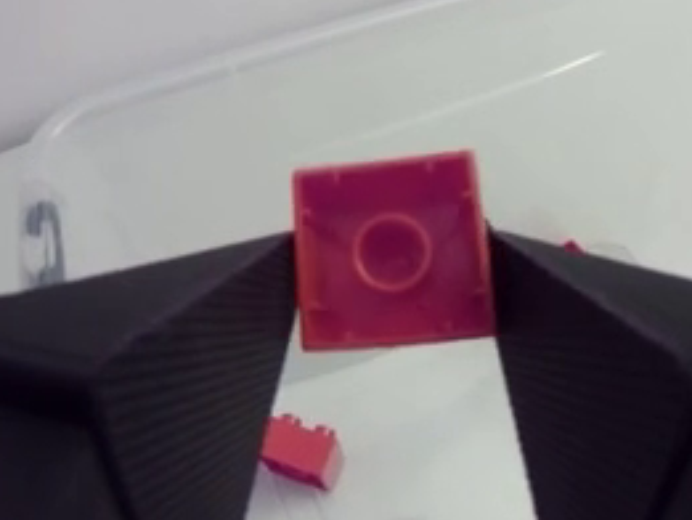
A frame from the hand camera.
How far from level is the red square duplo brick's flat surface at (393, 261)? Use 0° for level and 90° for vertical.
38 degrees
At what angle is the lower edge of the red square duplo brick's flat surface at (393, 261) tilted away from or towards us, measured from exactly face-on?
away by 3 degrees
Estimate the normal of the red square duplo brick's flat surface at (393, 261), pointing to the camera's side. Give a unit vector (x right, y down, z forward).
x=-0.07, y=0.06, z=-1.00
